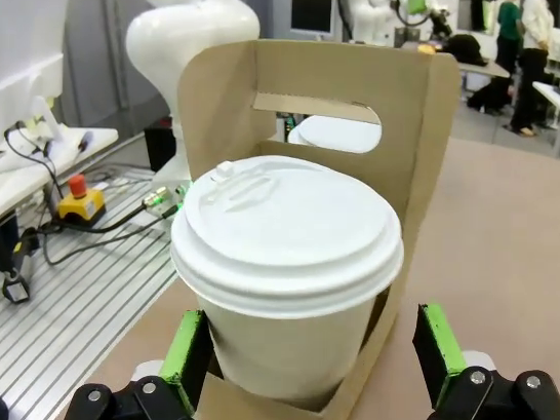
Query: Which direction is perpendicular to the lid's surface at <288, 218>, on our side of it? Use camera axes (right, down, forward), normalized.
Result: [-0.05, -0.86, -0.52]
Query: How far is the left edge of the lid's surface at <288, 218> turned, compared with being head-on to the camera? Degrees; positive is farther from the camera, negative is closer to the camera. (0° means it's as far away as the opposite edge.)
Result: 4
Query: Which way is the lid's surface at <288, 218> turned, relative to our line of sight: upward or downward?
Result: up
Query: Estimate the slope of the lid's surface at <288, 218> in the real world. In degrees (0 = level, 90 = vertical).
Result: 1 degree
